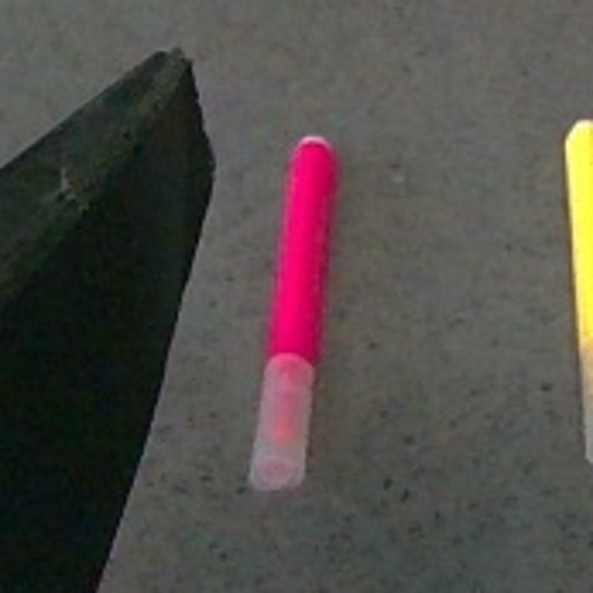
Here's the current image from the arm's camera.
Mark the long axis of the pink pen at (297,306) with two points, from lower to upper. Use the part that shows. (275,489) and (317,138)
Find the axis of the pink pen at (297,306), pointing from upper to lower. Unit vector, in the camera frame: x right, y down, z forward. [-0.07, 0.80, -0.60]
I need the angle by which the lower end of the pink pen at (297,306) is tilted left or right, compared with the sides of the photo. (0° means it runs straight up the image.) 7 degrees left
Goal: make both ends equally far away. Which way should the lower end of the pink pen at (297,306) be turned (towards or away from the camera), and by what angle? Turn it 37 degrees away from the camera
